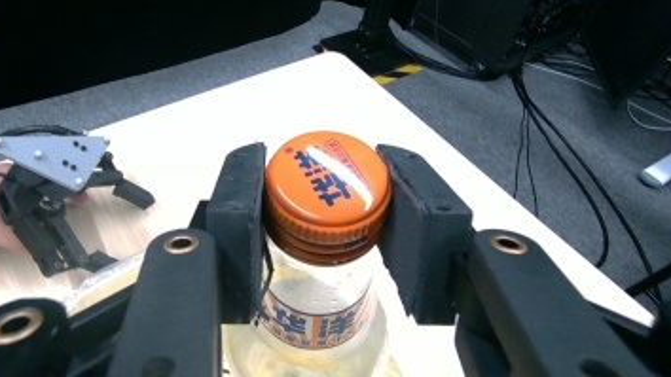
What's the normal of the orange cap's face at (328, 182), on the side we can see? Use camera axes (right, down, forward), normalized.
[0.09, -0.64, -0.76]
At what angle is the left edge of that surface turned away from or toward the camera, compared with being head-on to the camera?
toward by 6 degrees
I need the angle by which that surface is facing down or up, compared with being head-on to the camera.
up by 41 degrees
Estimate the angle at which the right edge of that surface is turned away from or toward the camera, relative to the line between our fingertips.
0 degrees
